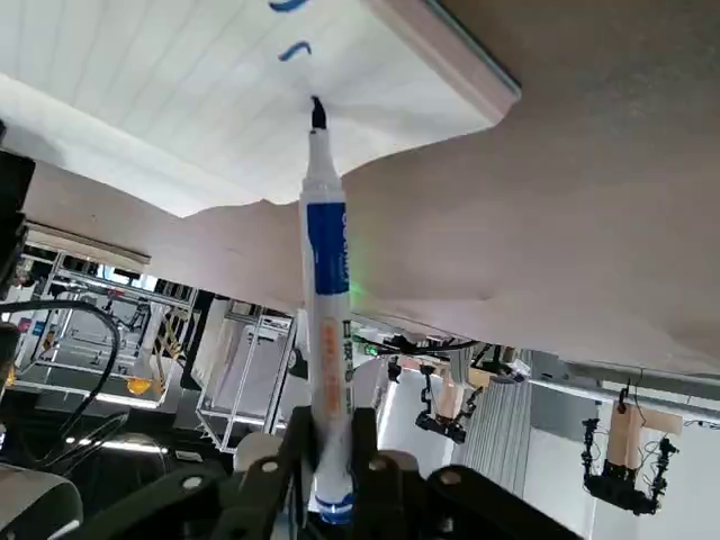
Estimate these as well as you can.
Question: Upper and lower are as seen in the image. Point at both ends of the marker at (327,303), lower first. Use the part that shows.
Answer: (338,523) and (318,97)

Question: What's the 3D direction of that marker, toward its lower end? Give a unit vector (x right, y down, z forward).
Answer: x=0.03, y=0.99, z=0.15

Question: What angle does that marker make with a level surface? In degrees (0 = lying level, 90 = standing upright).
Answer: 64°

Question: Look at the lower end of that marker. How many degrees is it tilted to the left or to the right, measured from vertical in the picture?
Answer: 3° right

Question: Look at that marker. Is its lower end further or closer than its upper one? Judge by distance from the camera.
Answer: further

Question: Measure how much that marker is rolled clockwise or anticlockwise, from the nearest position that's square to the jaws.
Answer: 1° anticlockwise

